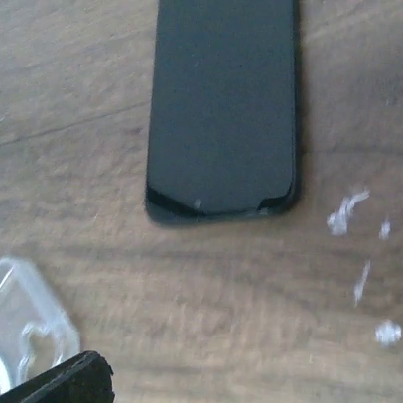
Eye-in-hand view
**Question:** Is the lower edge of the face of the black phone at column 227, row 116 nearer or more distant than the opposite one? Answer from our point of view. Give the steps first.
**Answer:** Normal (right, down, forward): x=-0.56, y=-0.24, z=-0.80
Result: nearer

